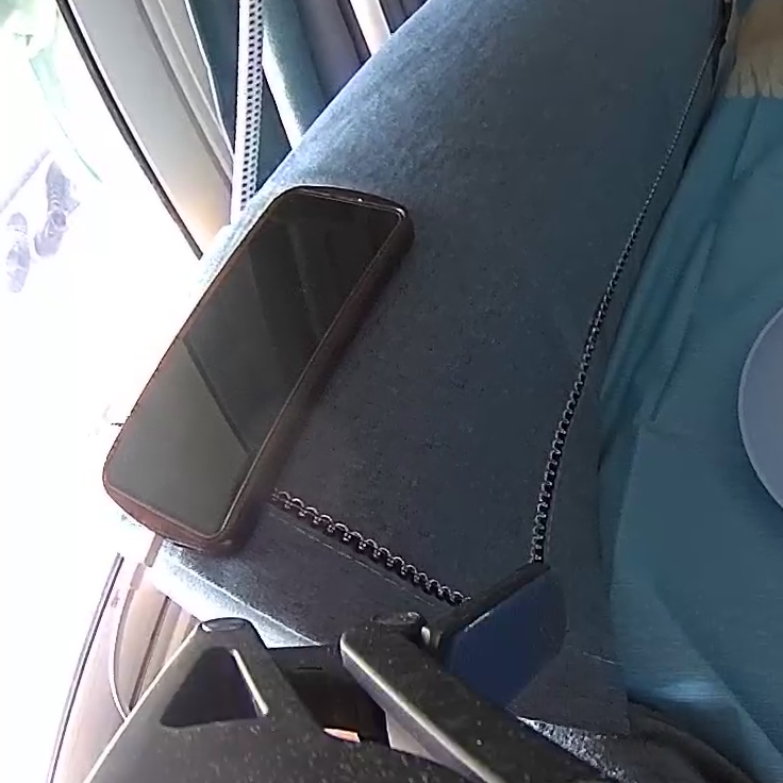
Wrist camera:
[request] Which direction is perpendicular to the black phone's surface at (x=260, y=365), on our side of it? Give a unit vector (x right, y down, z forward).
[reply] (-0.25, -0.54, -0.80)
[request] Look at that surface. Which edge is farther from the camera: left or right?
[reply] Left
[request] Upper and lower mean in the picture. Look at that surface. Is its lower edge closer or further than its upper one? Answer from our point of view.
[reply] Closer
